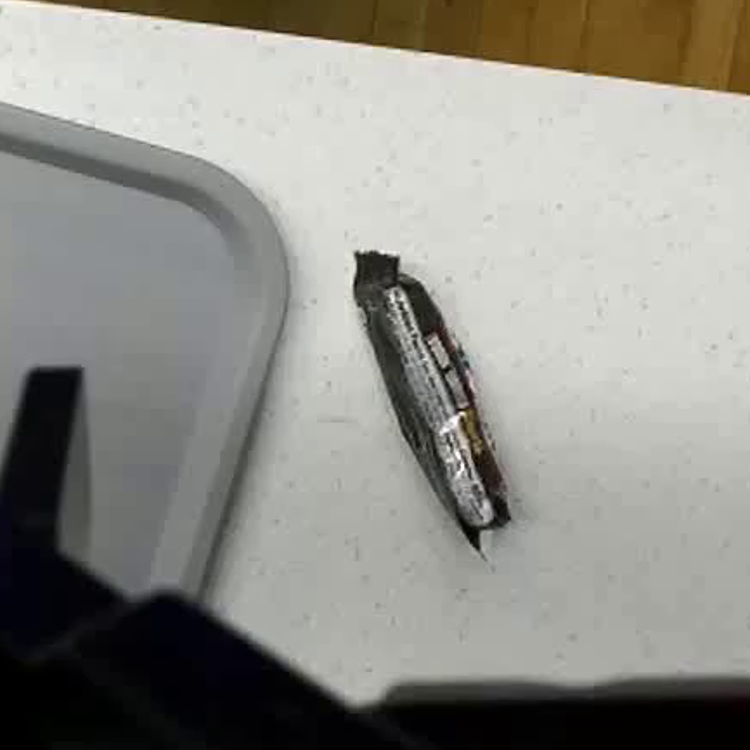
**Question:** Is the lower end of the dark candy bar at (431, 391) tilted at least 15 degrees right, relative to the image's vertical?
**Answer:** Yes.

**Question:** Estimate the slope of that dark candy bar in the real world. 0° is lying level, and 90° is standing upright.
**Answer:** 0 degrees.

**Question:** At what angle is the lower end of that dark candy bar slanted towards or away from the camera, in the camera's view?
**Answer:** 20 degrees away.

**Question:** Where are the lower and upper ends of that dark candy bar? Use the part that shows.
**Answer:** (495, 539) and (369, 248)

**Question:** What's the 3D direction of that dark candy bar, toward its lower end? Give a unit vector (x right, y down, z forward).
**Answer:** [0.38, 0.87, 0.32]

